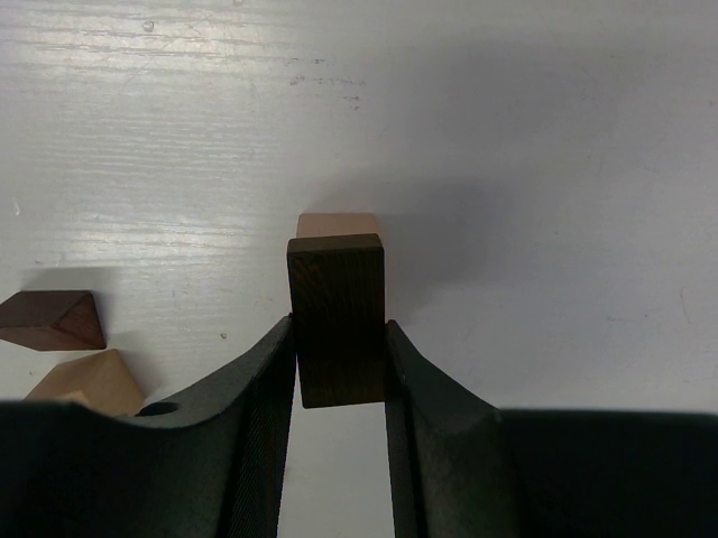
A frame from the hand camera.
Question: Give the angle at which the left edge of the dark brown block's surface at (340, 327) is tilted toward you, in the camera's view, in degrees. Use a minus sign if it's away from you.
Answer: 2

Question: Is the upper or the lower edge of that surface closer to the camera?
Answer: the upper edge

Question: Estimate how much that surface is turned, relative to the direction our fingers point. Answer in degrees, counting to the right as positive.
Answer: 5

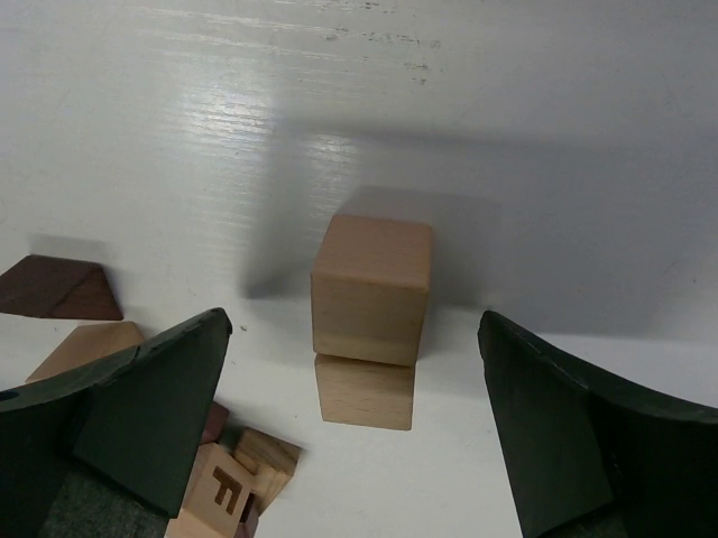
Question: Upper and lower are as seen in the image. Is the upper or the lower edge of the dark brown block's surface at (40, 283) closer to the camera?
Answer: the lower edge

